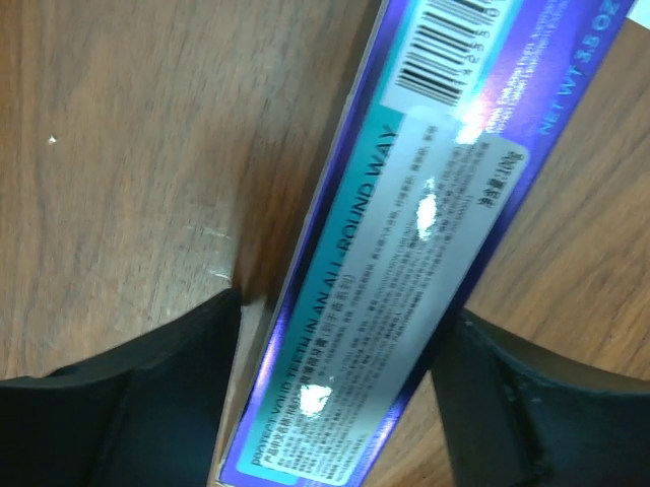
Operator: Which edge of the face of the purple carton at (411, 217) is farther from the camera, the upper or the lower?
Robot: the lower edge
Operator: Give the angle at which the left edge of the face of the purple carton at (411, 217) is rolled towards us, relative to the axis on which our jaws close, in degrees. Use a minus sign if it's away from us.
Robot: -1
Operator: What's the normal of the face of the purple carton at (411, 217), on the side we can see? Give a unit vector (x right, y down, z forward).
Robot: (-0.04, 0.38, -0.93)
